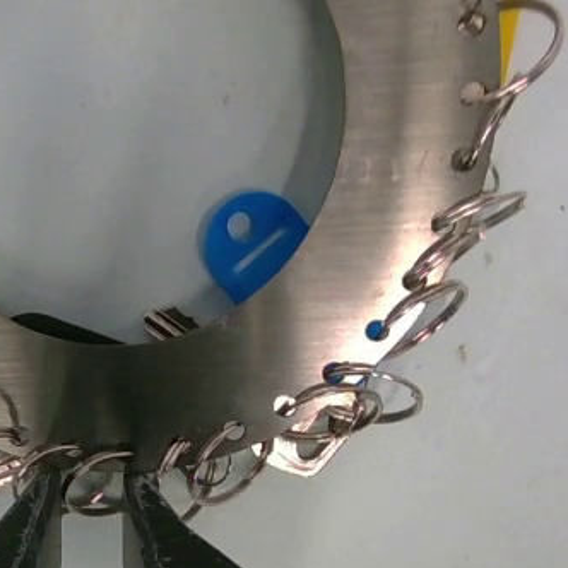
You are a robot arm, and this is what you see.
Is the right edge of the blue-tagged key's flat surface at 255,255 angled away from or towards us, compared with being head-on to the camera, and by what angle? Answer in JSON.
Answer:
{"direction": "away", "degrees": 6}
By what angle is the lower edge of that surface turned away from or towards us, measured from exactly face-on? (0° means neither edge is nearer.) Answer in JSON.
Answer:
{"direction": "towards", "degrees": 8}
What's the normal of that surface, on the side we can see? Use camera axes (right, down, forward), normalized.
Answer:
x=0.14, y=-0.09, z=-0.99
